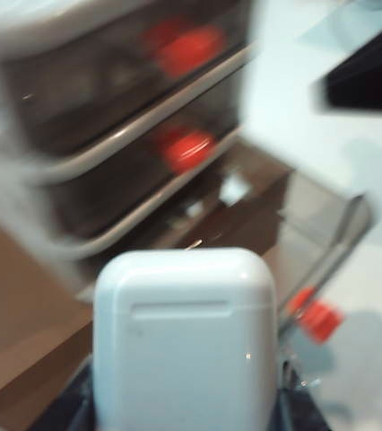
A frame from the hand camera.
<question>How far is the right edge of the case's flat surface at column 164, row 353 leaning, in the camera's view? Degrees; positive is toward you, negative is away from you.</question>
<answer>9</answer>
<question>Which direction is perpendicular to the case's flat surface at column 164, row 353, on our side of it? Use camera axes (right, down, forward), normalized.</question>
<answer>x=-0.10, y=-0.10, z=-0.99</answer>
